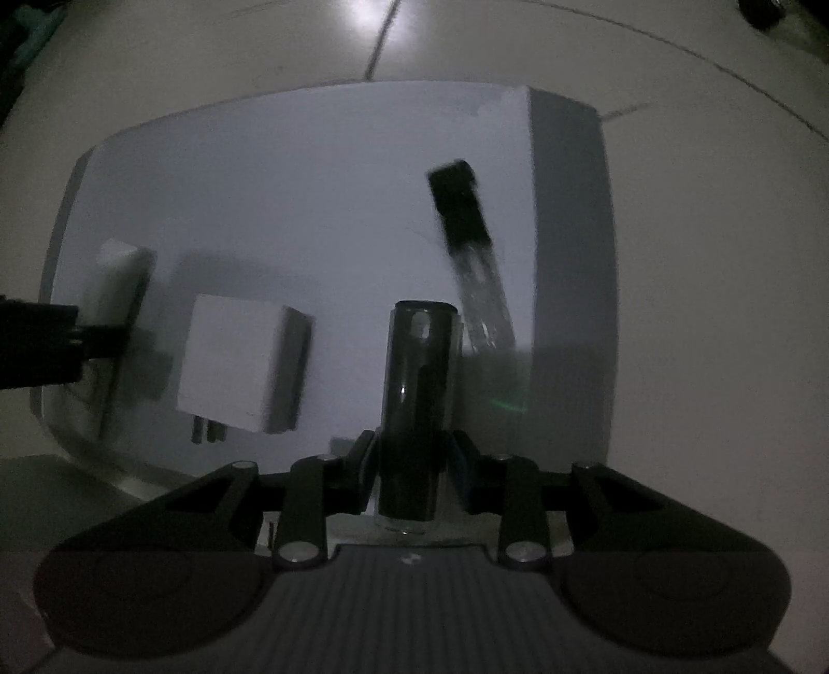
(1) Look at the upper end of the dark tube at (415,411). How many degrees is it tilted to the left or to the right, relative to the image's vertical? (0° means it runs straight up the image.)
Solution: 7° right
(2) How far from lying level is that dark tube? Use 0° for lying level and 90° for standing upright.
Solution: 1°
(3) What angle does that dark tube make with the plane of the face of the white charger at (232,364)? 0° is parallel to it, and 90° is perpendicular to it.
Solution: 0°
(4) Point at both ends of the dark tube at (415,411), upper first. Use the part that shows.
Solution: (428,300) and (402,520)
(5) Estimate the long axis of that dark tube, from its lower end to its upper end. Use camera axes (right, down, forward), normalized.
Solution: x=0.12, y=-0.99, z=0.11
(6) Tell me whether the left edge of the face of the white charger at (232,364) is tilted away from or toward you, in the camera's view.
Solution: Away
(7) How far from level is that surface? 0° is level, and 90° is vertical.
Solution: 1°
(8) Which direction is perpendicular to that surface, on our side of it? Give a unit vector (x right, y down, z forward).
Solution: x=-0.09, y=-0.13, z=-0.99
